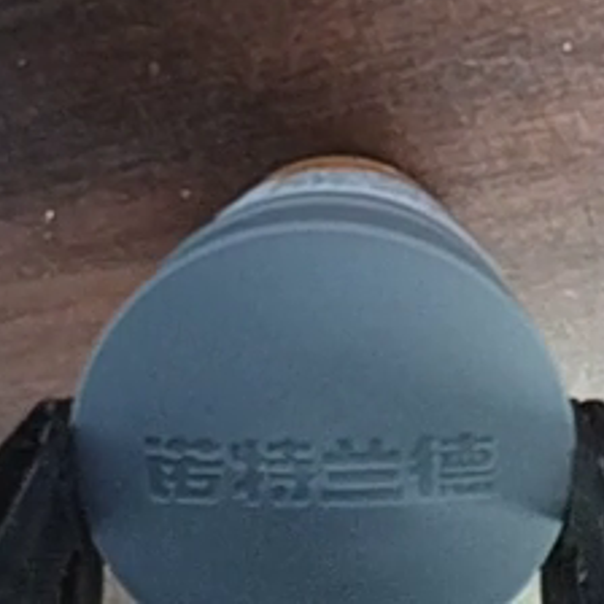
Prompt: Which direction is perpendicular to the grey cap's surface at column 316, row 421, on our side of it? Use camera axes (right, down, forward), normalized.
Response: (-0.06, 0.24, -0.97)

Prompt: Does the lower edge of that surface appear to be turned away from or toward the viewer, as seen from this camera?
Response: Away

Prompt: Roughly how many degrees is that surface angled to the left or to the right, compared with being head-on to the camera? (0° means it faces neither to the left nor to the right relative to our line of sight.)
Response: Left by 3°

